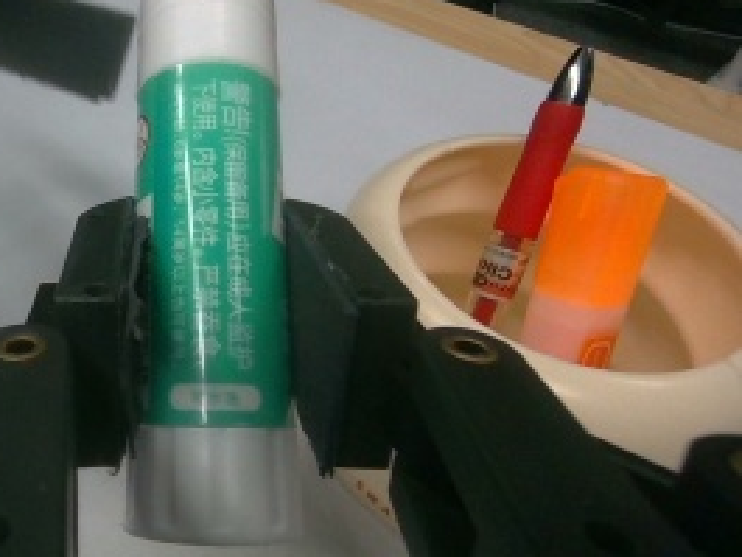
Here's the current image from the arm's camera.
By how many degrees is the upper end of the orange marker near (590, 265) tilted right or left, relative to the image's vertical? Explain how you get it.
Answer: Ends: upper (619, 170); lower (561, 357)
Result: 17° right
